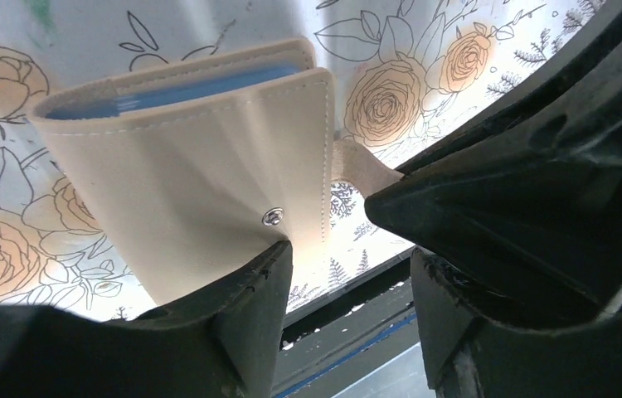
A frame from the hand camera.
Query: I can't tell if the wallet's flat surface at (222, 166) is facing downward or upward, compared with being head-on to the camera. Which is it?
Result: down
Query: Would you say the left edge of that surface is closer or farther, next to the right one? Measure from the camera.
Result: closer
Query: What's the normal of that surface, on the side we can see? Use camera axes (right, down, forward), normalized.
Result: [0.46, 0.64, -0.62]
